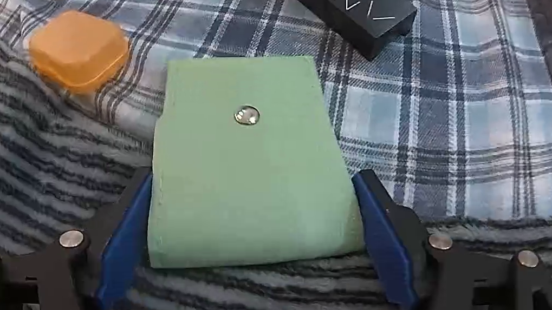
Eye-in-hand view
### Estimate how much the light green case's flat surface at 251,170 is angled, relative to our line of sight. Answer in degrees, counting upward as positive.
32

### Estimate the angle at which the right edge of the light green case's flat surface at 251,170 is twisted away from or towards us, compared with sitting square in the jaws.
2° towards

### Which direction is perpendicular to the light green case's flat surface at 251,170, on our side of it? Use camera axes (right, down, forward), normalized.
(0.03, -0.56, -0.83)

